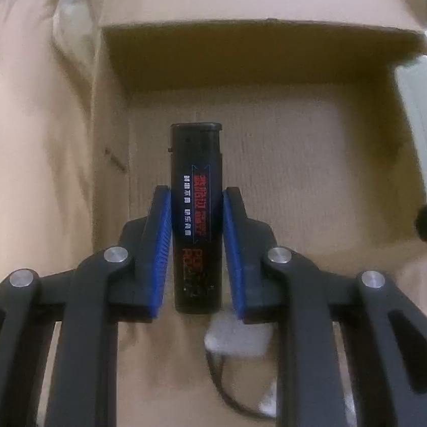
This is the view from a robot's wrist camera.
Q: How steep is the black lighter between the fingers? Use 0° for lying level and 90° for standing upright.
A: 18 deg
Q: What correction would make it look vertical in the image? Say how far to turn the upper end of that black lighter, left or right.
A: turn it right by 2 deg
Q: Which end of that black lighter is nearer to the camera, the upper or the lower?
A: the upper end
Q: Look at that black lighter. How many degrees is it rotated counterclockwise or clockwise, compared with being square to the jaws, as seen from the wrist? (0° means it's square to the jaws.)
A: counterclockwise by 3 deg
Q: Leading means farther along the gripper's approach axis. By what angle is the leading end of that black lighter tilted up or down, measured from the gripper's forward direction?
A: up by 68 deg
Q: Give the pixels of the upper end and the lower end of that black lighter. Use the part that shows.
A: (192, 122) and (200, 313)
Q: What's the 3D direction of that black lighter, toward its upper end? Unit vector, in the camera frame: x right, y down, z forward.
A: (-0.03, -0.98, -0.21)
